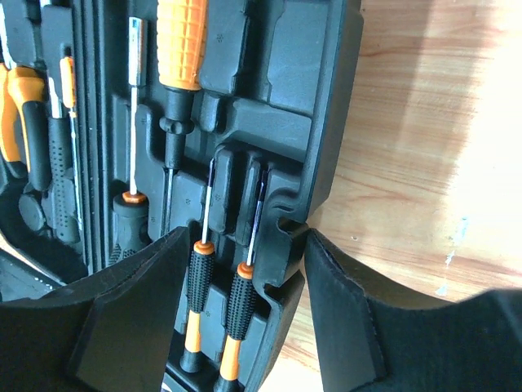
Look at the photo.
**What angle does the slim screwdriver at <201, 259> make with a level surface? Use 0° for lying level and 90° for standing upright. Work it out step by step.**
Ends: upper <213, 158>; lower <189, 372>
Axis, lower to upper (right, down, forward): x=0.16, y=-0.93, z=-0.33
Up: x=-0.46, y=0.28, z=-0.84
Result: 3 deg.

